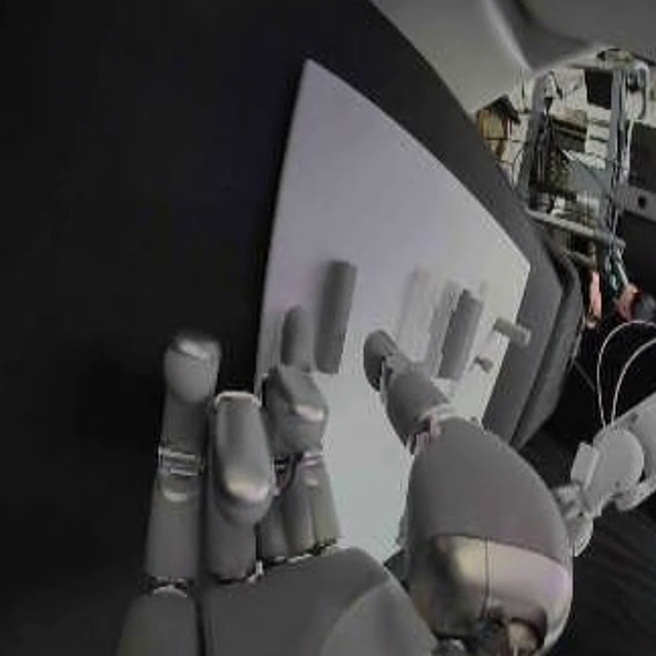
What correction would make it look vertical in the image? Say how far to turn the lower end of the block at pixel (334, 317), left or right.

turn it right by 10°

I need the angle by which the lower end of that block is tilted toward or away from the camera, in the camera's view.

away from the camera by 6°

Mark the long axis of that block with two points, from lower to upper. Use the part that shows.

(325, 373) and (344, 261)

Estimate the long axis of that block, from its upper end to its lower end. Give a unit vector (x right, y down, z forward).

(-0.20, 0.97, 0.14)

